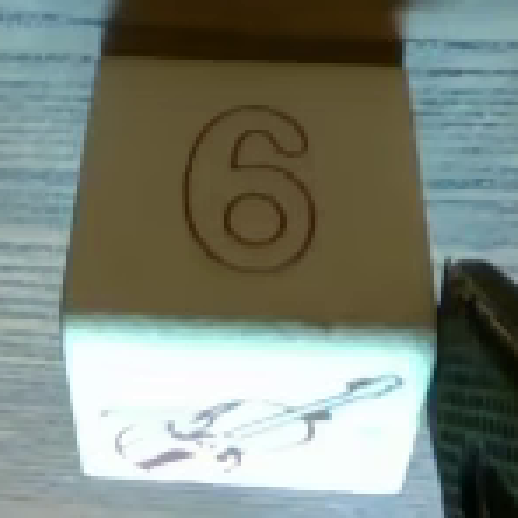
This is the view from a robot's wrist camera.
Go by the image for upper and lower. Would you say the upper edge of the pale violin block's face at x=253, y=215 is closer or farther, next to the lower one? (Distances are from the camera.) Farther
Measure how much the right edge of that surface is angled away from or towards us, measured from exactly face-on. Away from us by 3°
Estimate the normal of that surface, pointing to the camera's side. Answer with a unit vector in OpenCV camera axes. [0.05, -0.52, -0.85]
